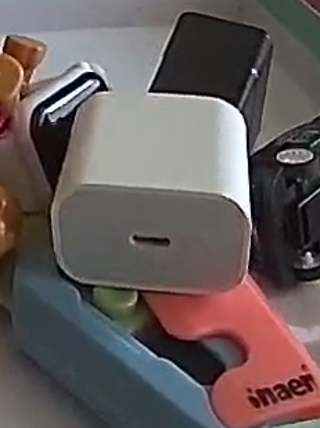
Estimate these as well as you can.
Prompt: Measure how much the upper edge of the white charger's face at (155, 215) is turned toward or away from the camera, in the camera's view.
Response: toward by 33°

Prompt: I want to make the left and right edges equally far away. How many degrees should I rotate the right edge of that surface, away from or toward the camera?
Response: turn it away from the camera by 4°

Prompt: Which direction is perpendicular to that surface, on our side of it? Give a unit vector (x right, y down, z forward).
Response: [-0.06, 0.54, -0.84]

